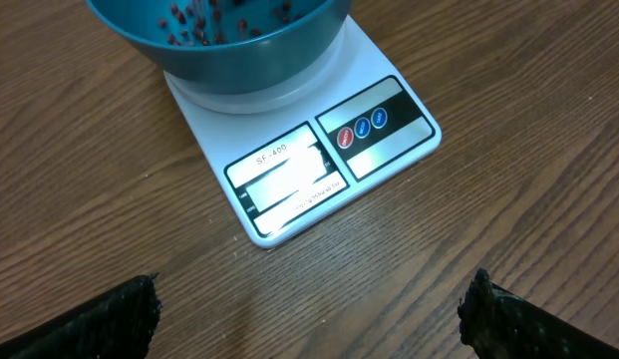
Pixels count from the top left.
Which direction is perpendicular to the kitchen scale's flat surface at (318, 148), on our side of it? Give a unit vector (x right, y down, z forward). (-0.02, -0.26, -0.96)
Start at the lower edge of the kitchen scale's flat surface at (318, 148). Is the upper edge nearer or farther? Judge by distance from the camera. farther
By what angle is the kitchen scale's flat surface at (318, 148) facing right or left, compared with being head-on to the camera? 0 degrees
